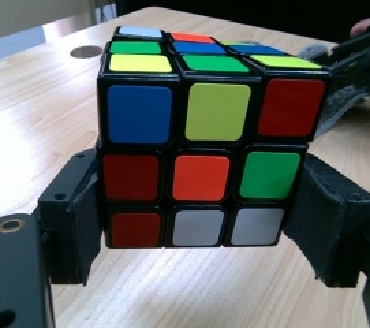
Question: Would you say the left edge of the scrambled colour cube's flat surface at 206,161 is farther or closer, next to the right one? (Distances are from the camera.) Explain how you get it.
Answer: Normal (right, down, forward): (0.12, 0.47, -0.87)
Result: Closer

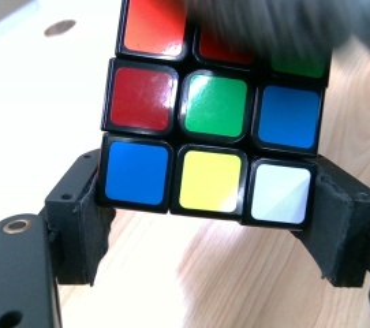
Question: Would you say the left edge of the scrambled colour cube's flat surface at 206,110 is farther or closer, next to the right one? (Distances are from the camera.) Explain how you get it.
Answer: Normal (right, down, forward): (0.09, 0.07, -0.99)
Result: Closer

